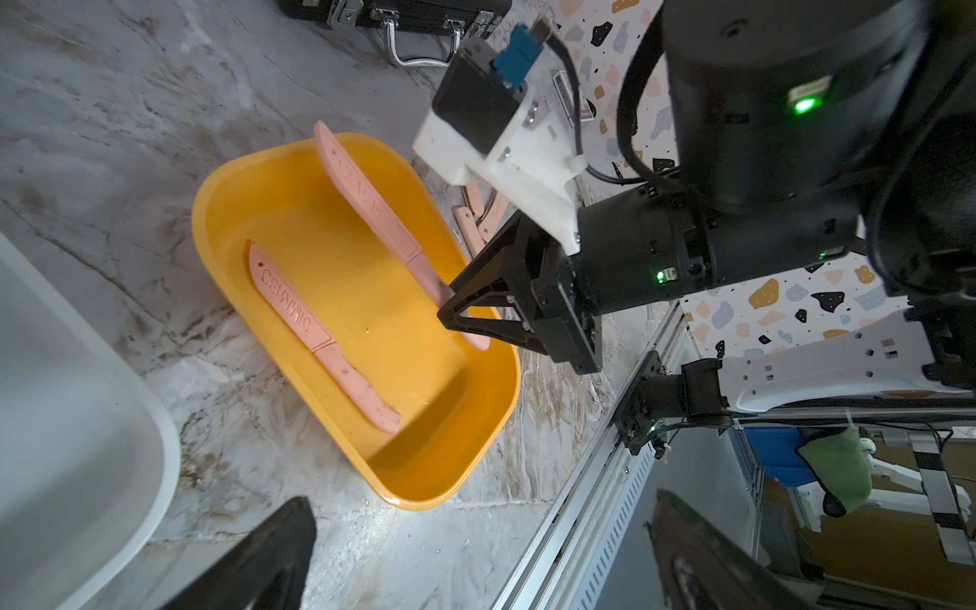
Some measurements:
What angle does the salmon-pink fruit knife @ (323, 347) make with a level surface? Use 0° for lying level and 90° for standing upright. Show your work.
Ends: lower (395, 434); upper (242, 248)
Axis, upper to lower (right, down, forward): x=0.58, y=0.79, z=0.18
Up: x=0.65, y=-0.23, z=-0.72
Result: 4°
